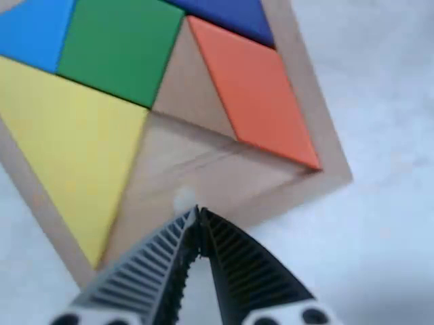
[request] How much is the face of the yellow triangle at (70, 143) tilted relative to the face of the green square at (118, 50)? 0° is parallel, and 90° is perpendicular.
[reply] 1 degree
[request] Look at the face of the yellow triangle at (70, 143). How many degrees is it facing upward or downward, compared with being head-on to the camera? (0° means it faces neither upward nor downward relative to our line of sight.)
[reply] 11 degrees downward
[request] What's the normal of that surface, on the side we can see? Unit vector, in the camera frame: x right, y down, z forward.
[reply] (0.01, 0.23, -0.97)
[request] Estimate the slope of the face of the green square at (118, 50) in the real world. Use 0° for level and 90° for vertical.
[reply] 1 degree
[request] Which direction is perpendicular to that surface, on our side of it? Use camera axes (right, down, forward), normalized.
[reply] (0.01, 0.20, -0.98)
